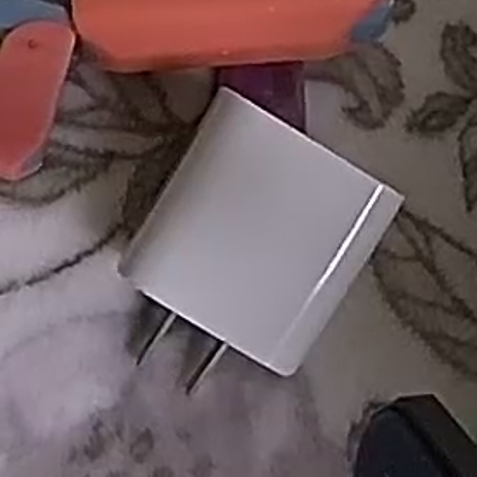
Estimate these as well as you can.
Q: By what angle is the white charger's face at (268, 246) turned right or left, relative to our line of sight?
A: Right by 7°.
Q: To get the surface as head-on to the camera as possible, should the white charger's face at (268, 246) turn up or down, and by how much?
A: Turn it up by 11°.
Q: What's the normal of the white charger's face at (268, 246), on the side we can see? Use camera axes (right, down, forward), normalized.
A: (0.10, 0.18, -0.98)
